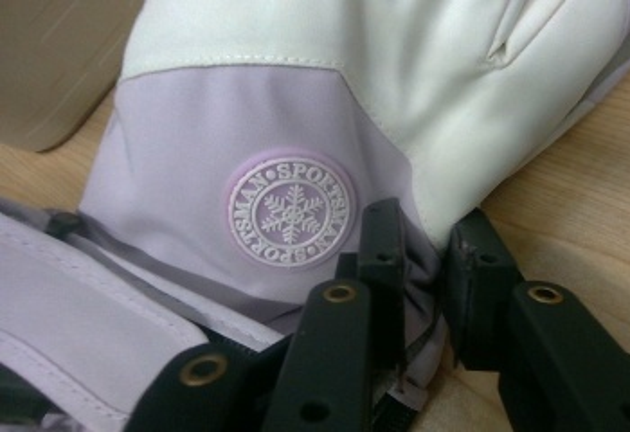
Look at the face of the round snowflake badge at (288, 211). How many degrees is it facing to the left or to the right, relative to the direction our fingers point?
Right by 8°

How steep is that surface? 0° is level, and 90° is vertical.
53°

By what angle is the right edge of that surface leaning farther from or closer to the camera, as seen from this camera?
Closer by 5°

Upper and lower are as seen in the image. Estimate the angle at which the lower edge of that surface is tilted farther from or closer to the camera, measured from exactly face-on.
Farther by 21°

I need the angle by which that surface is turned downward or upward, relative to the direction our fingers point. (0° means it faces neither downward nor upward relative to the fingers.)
Down by 4°

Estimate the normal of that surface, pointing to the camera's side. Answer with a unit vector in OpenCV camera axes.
[-0.01, 0.37, -0.93]

